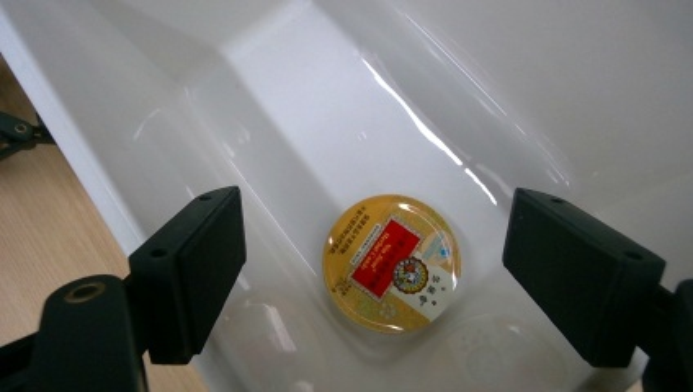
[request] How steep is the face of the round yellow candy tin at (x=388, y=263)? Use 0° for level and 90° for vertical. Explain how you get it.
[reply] Normal (right, down, forward): x=-0.08, y=-0.15, z=-0.99
Up: x=-0.10, y=-0.18, z=-0.98
Result: 2°
